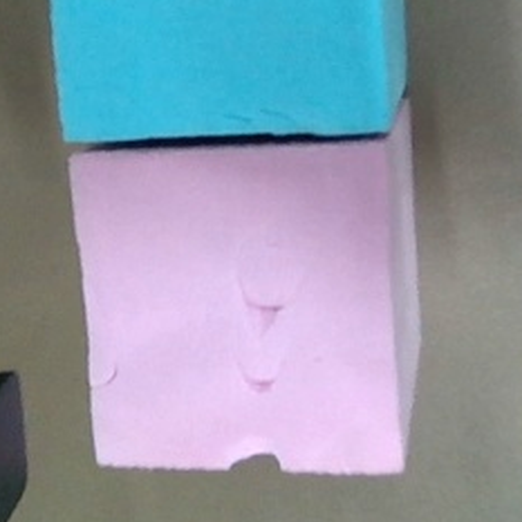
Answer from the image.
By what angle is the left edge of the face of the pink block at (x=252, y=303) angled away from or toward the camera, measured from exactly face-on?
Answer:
away by 14°
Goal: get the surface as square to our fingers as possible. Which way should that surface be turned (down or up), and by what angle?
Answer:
turn it up by 1°
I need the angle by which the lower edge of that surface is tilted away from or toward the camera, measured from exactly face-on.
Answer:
away by 24°
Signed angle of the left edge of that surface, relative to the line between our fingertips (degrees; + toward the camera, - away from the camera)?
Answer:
-8
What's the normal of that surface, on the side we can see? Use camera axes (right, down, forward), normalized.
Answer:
(-0.21, 0.35, -0.91)
